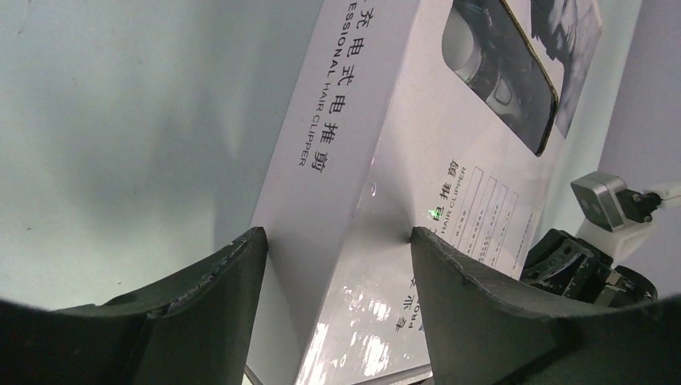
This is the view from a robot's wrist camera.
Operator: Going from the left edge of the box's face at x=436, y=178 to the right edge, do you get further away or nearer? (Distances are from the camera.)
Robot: Further away
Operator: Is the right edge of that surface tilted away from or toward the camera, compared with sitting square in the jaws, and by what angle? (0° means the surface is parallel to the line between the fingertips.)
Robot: 41° away from the camera
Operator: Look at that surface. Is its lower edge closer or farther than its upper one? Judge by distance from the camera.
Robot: Farther
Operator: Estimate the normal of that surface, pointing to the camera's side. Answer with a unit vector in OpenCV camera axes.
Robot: [0.65, 0.19, -0.74]
